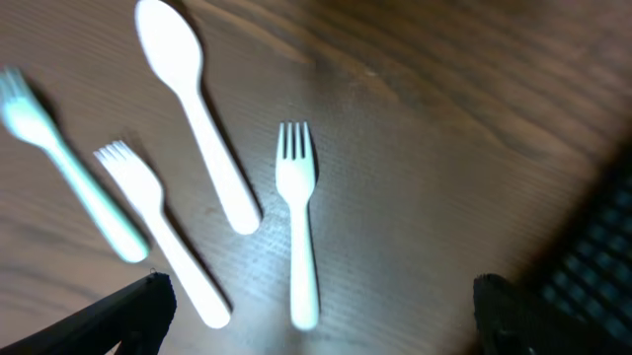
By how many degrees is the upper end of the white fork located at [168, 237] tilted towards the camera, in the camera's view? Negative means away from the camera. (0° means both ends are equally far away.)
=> 9
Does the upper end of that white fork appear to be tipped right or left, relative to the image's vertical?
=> Left.
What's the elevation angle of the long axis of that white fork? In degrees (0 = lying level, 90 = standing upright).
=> 2°.
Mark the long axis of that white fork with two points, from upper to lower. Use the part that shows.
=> [113, 142] and [222, 327]
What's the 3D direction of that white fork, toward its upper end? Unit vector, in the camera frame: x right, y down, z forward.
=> x=-0.42, y=-0.89, z=-0.18
